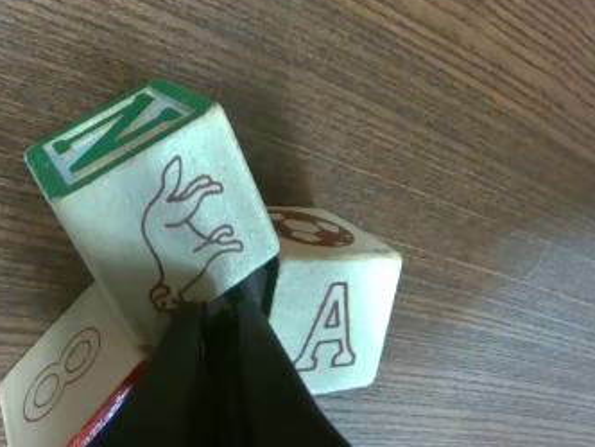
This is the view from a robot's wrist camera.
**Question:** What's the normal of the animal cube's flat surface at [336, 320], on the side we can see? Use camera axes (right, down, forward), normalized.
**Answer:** [0.53, 0.35, -0.78]

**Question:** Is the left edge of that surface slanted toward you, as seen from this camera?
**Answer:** Yes

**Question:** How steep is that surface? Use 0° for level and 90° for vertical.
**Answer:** 1 deg

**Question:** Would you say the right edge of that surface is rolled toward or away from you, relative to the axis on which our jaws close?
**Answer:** Away

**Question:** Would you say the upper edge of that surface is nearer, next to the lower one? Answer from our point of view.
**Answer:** Yes

